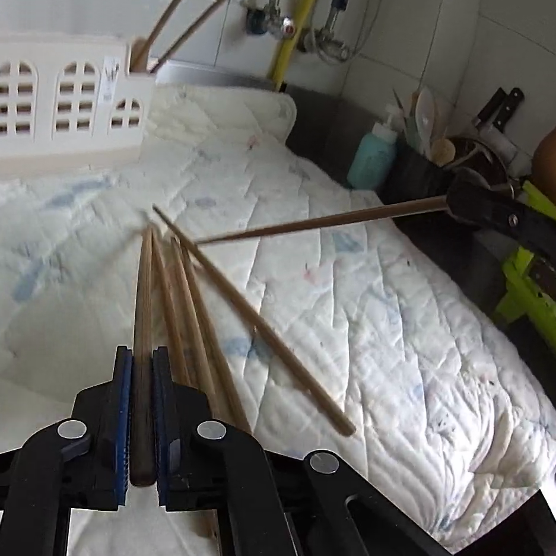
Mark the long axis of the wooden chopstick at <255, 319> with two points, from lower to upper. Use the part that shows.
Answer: <351, 435> and <153, 206>
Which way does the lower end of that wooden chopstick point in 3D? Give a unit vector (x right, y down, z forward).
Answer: [0.66, 0.66, -0.37]
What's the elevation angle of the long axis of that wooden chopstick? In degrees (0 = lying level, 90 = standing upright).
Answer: 2°
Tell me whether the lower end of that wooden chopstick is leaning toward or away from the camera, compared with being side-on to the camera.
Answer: toward
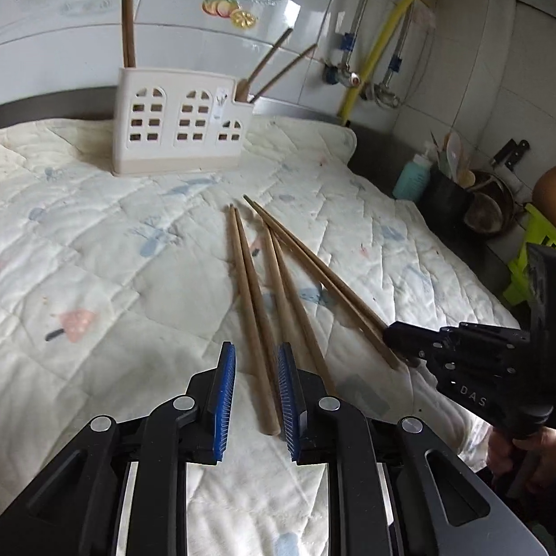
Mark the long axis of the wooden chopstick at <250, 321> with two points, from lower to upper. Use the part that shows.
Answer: <273, 435> and <229, 206>
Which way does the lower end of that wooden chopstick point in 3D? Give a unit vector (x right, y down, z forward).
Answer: [0.22, 0.70, -0.68]
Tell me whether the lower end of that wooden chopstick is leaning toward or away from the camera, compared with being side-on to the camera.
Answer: toward
